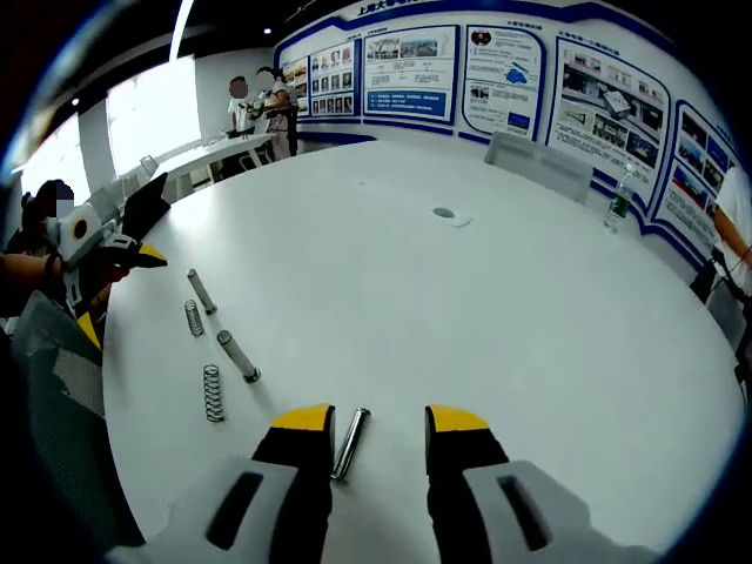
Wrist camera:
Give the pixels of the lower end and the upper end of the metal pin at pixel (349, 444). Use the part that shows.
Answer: (335, 480) and (363, 407)
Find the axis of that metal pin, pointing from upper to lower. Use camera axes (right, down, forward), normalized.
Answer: (-0.30, 0.63, -0.72)
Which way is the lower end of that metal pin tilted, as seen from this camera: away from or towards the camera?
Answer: towards the camera
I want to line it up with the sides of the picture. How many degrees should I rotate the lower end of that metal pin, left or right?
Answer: turn it right by 21 degrees
